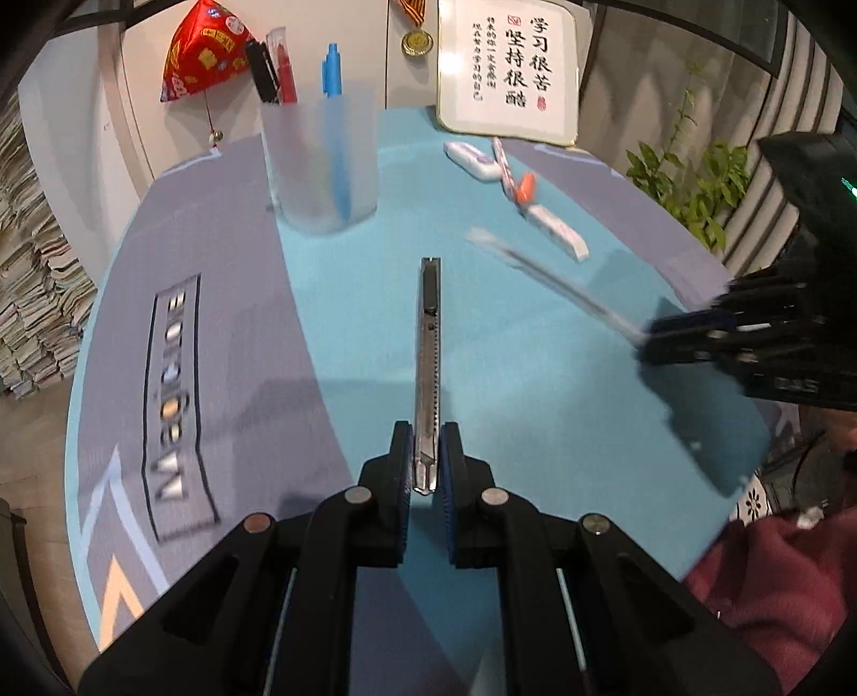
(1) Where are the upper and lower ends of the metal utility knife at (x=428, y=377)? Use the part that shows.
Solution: (x=430, y=257) and (x=426, y=496)
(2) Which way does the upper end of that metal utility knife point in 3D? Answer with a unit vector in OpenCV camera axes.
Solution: [0.01, -0.85, 0.53]
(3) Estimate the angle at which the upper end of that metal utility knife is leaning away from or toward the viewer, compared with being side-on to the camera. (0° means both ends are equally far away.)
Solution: 31° away from the viewer
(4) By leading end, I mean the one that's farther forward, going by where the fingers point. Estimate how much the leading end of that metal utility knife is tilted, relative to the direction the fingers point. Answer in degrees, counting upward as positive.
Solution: 43
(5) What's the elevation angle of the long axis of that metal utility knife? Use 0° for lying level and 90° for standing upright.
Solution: 2°
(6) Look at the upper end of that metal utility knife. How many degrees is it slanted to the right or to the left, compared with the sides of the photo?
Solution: 1° to the right
